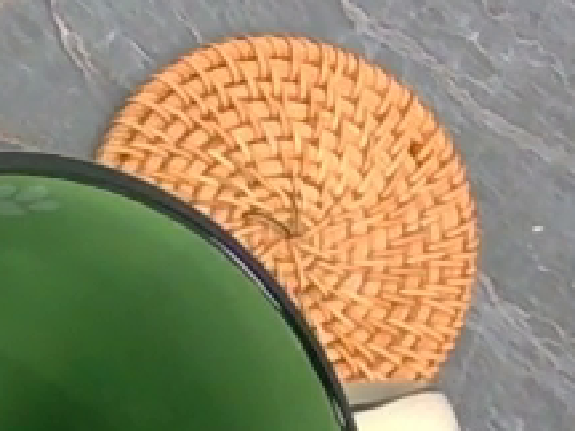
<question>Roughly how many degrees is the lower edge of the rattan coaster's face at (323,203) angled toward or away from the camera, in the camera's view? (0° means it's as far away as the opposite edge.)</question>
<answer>11 deg toward the camera</answer>
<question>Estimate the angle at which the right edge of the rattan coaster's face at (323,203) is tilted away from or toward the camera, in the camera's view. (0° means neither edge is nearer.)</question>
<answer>34 deg away from the camera</answer>
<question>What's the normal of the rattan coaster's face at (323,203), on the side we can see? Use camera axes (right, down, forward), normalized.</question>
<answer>(0.53, -0.15, -0.83)</answer>
